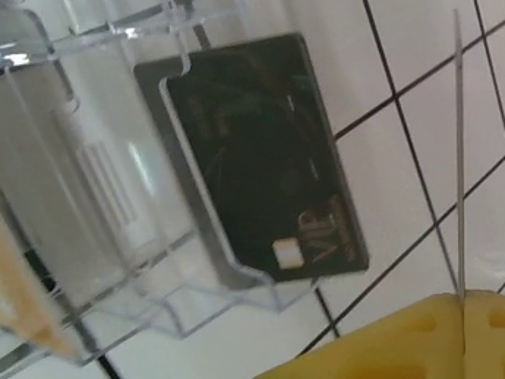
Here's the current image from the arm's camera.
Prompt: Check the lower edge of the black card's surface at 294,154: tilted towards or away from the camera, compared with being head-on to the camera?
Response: Away

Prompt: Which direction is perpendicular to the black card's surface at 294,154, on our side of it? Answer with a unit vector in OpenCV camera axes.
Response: x=-0.08, y=0.42, z=-0.91

